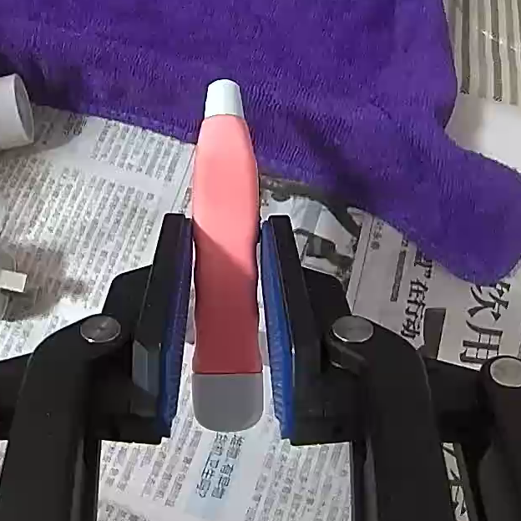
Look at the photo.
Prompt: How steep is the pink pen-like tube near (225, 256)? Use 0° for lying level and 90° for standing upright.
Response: 1 degree

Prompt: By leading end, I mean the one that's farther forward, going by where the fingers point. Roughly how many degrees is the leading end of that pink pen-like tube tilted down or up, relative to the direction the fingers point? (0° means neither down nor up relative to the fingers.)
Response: 43 degrees up

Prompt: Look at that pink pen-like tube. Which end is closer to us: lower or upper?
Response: lower

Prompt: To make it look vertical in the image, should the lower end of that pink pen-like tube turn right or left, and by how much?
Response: 0 degrees

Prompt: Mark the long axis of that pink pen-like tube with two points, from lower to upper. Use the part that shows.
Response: (225, 431) and (225, 80)

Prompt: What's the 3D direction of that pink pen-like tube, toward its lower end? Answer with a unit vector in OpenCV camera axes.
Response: [0.03, 0.97, -0.24]

